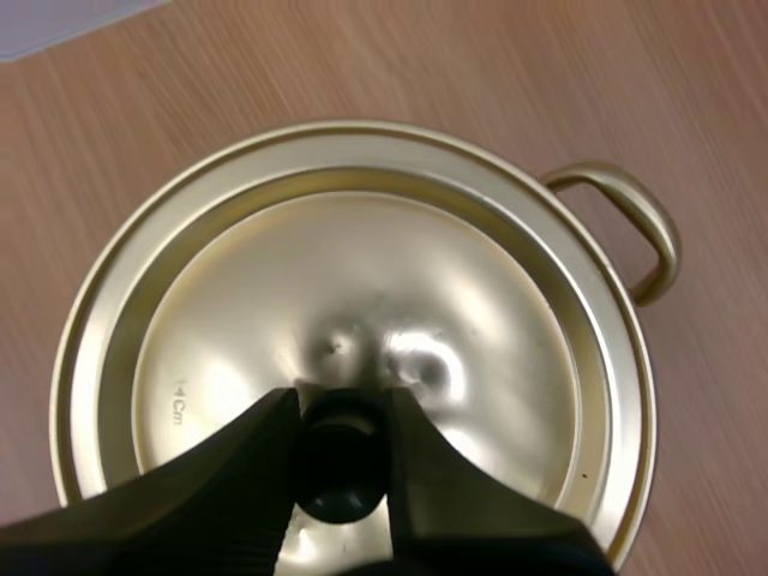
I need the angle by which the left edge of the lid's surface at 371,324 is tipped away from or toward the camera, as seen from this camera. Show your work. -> Normal (right, down, forward): (-0.03, 0.02, -1.00)
Result: Away from the camera by 3 deg.
